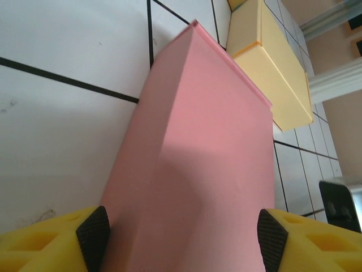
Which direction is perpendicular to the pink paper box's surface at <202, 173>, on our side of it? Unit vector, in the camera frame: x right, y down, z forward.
x=0.70, y=-0.25, z=-0.67
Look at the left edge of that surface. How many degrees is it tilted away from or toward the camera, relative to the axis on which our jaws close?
Toward the camera by 44°
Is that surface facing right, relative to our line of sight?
Yes
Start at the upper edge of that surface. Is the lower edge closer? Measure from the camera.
Yes
